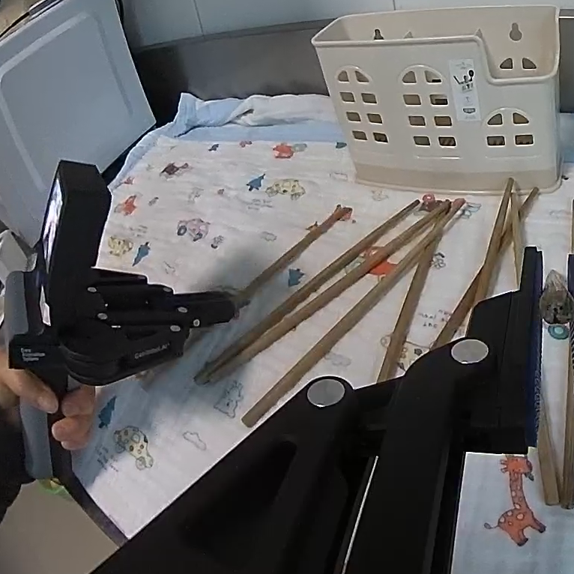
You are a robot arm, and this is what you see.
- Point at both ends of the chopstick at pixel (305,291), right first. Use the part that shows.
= (419,200) and (195,382)
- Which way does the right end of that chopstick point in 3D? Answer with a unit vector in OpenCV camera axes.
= (0.79, -0.61, 0.07)
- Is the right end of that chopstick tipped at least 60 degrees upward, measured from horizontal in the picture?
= nope
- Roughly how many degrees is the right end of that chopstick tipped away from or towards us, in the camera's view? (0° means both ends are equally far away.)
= away by 6 degrees
